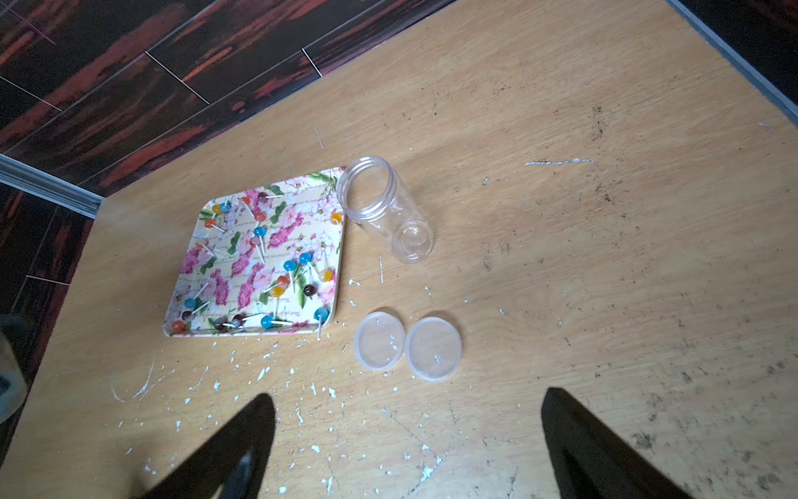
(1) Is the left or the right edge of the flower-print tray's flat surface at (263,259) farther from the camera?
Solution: left
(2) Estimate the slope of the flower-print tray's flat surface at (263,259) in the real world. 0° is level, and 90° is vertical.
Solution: 0°
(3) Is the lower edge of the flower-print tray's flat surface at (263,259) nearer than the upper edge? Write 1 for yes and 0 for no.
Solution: 1
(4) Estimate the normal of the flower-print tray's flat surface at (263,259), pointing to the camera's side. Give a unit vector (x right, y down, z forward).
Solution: [-0.37, -0.36, -0.86]
